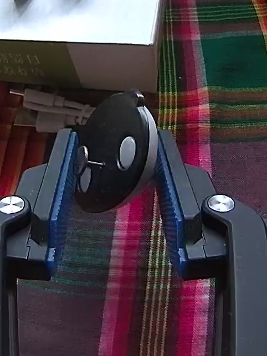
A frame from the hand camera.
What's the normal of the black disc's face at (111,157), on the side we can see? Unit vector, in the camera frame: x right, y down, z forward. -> (-0.73, -0.04, -0.68)
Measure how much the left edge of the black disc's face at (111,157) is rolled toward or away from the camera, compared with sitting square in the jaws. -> 51° away
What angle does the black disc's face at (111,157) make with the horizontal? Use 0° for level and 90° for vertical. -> 45°
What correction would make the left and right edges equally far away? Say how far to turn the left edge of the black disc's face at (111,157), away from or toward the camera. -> turn it 51° toward the camera
